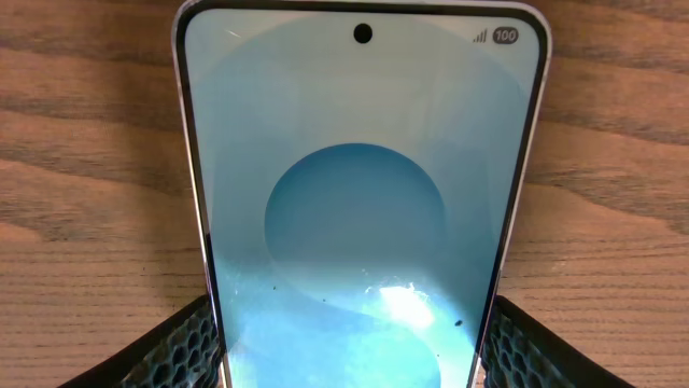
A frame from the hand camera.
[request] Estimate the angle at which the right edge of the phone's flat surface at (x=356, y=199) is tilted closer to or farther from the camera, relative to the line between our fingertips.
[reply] Farther by 1°
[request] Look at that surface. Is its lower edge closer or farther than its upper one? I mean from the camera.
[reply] Farther
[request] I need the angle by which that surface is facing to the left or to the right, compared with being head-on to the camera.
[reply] Right by 2°
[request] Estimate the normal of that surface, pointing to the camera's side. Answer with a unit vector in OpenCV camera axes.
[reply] [0.01, 0.38, -0.93]
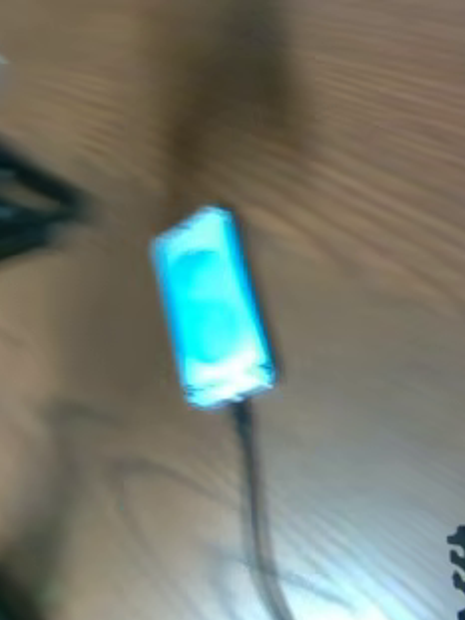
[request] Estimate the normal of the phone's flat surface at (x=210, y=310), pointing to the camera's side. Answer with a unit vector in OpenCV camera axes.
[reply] [-0.52, -0.20, -0.83]
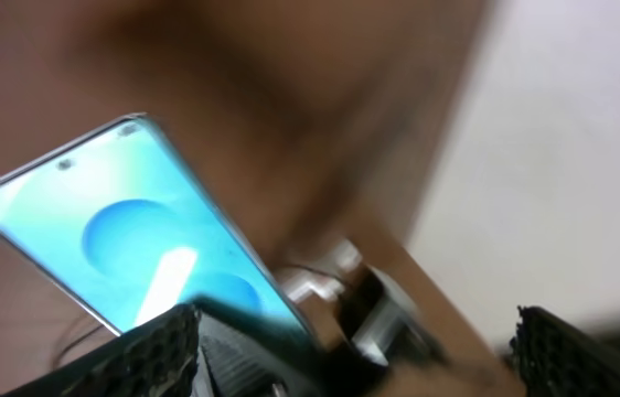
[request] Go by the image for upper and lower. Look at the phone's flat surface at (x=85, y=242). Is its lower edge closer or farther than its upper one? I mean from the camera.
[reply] Farther
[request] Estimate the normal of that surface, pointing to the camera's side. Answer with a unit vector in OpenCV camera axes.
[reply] [0.30, 0.34, -0.89]
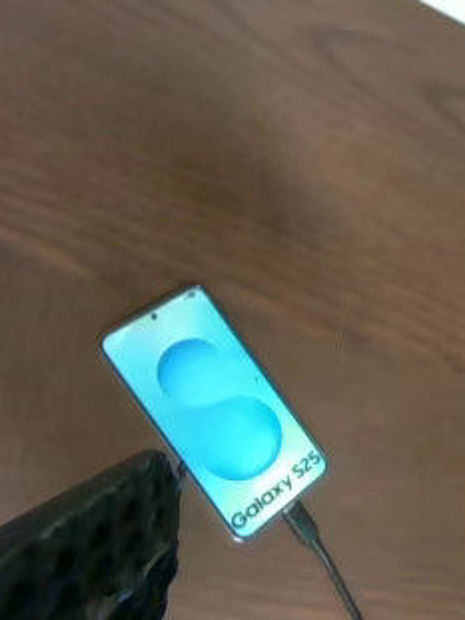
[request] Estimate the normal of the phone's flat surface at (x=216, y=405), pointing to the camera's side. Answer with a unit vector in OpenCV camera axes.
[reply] [0.19, -0.24, -0.95]
